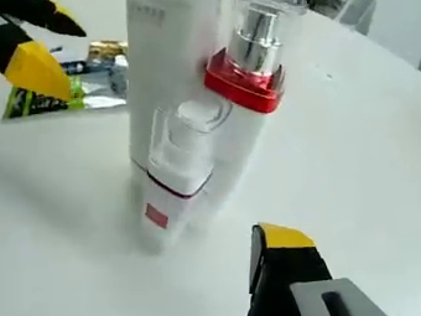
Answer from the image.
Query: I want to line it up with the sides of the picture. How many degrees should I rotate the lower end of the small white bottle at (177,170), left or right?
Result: Turn it 15° right
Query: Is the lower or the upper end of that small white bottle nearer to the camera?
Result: The upper end
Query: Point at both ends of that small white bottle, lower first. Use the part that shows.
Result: (154,245) and (194,94)
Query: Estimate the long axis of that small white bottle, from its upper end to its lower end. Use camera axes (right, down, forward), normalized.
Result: (-0.24, 0.72, 0.65)
